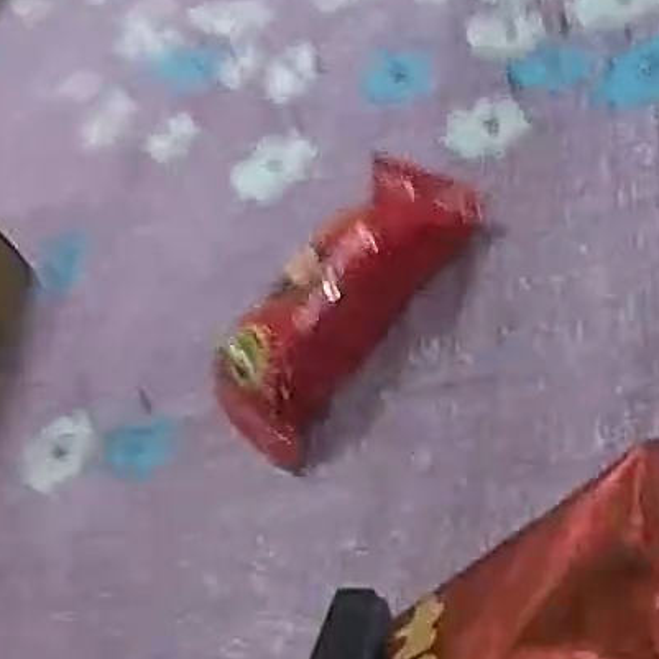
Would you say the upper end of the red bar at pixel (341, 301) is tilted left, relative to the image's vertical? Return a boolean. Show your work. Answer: Ends: upper (450, 170); lower (235, 435)
Result: False
